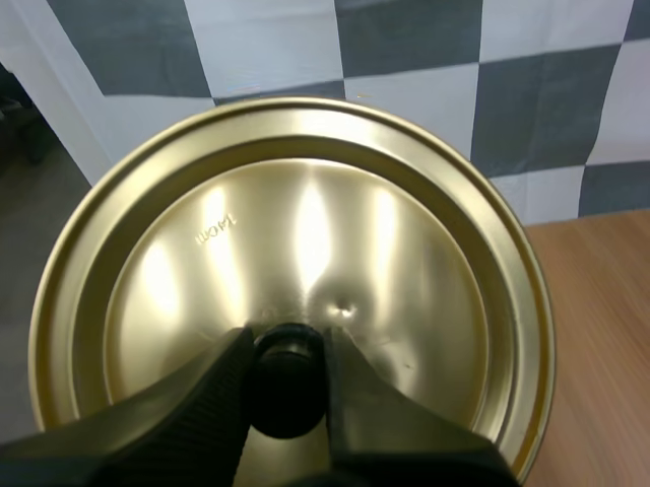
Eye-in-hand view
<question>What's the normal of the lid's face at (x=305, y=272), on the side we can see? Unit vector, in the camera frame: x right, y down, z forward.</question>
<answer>x=-0.01, y=-0.04, z=-1.00</answer>
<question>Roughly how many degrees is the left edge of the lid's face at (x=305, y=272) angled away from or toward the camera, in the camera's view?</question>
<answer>away by 3°</answer>
